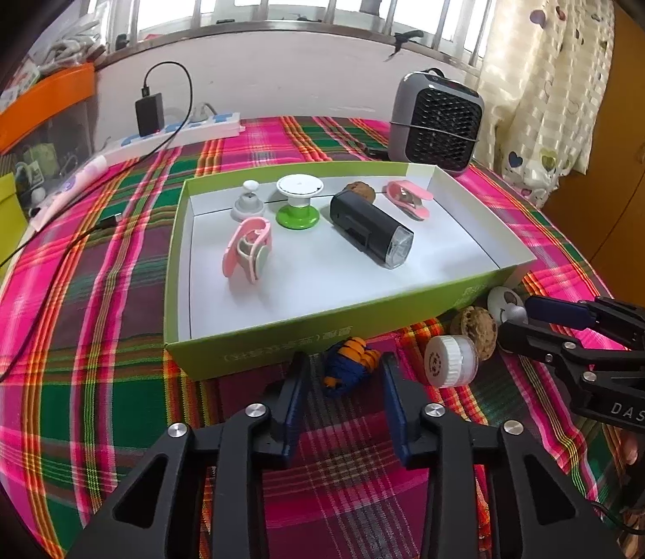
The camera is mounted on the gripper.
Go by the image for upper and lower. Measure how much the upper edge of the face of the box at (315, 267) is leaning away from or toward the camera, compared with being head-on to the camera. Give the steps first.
Normal (right, down, forward): (0.09, -0.66, -0.74)
Result: away from the camera by 44 degrees
